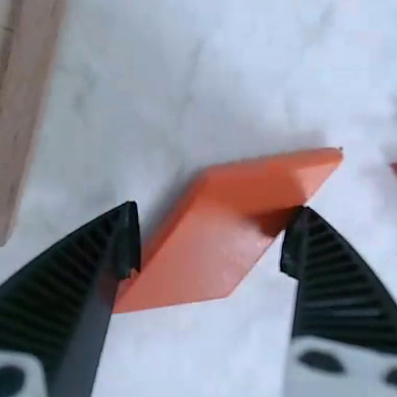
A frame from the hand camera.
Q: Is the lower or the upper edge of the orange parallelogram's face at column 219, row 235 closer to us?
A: the upper edge
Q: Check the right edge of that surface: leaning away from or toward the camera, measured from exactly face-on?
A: away from the camera
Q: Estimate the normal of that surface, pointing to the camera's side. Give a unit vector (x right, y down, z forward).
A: [0.12, 0.38, -0.92]
